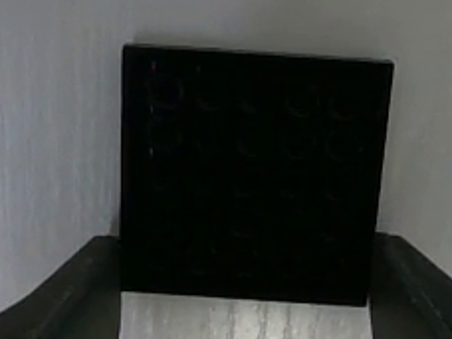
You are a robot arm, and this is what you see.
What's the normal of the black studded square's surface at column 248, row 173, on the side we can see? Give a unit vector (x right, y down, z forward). [-0.05, 0.30, -0.95]
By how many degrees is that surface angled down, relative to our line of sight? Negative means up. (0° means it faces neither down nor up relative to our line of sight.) 18
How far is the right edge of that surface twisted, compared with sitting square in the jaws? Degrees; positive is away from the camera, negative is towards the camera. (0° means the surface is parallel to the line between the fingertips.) -1
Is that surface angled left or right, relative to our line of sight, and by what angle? left by 1°
